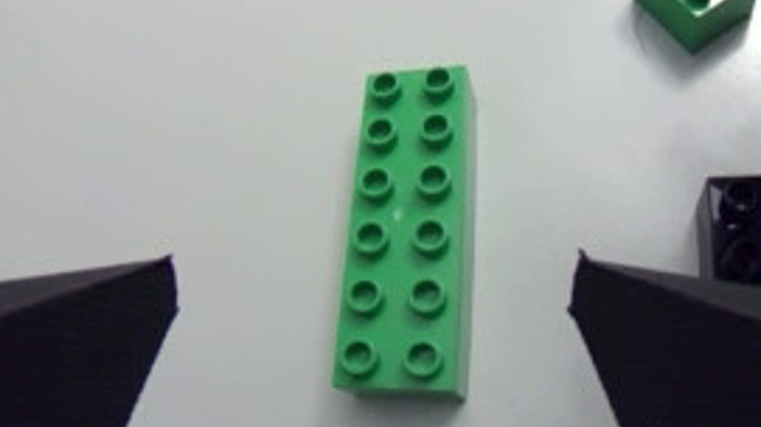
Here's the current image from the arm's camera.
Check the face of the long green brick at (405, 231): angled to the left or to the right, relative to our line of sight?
left
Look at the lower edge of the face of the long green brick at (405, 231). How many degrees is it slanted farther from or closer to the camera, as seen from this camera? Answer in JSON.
{"direction": "closer", "degrees": 23}
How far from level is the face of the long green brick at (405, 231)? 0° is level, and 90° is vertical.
2 degrees
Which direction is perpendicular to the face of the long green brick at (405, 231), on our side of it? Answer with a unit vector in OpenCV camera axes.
[-0.25, -0.40, -0.88]
